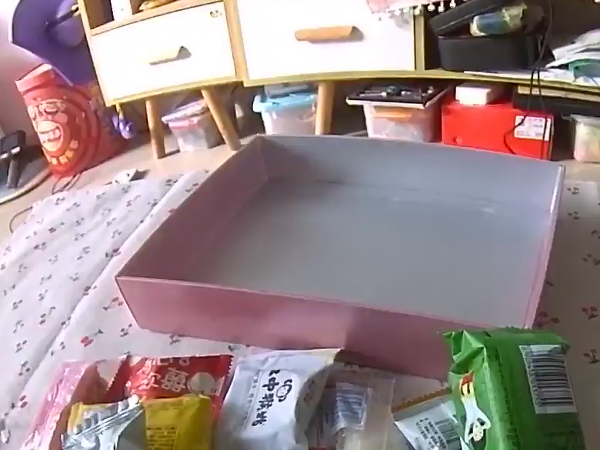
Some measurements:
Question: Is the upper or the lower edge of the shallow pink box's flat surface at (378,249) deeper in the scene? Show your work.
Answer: Normal (right, down, forward): (-0.15, -0.82, -0.55)
Result: upper

